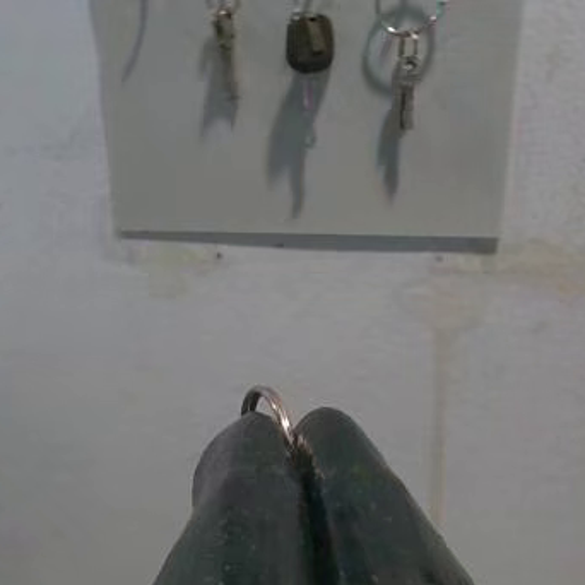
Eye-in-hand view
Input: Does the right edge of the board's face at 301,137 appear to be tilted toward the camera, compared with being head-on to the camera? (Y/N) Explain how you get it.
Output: Normal (right, down, forward): x=-0.35, y=0.28, z=-0.89
Result: Y
